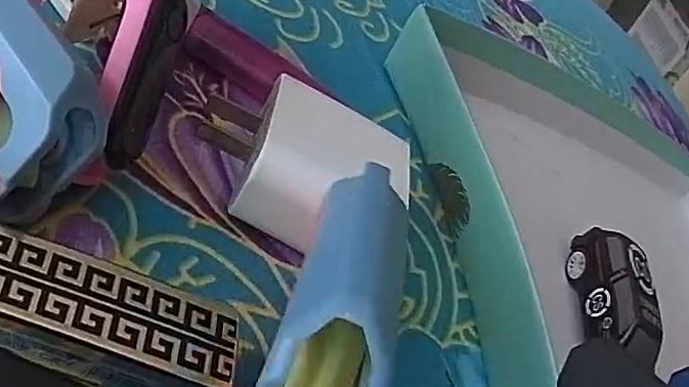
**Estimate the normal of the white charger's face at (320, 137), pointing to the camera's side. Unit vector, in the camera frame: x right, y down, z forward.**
x=0.49, y=-0.57, z=-0.66

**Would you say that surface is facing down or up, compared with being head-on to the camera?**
up

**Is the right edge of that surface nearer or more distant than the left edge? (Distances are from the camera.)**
more distant

